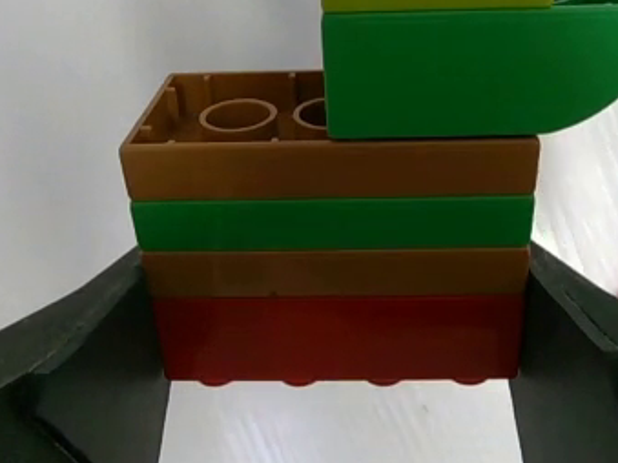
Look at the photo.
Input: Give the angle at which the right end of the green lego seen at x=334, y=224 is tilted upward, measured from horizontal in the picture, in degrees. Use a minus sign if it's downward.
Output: 0
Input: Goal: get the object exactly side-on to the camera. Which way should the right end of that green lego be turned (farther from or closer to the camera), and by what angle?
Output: turn it 4 deg farther from the camera
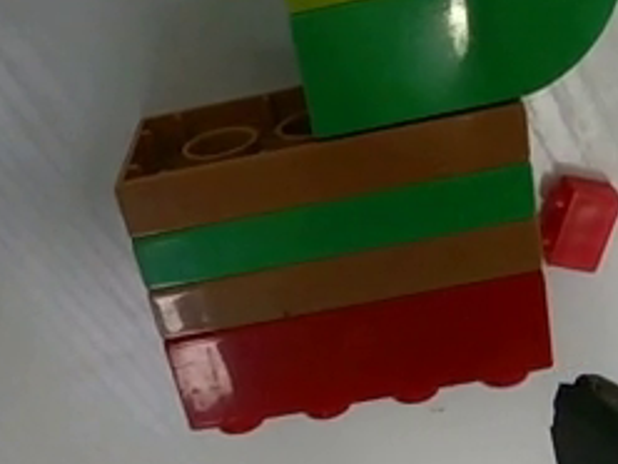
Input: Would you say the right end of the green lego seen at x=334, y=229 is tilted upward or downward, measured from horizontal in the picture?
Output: upward
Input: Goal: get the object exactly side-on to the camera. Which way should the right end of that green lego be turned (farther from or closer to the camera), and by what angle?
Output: turn it 2 deg farther from the camera
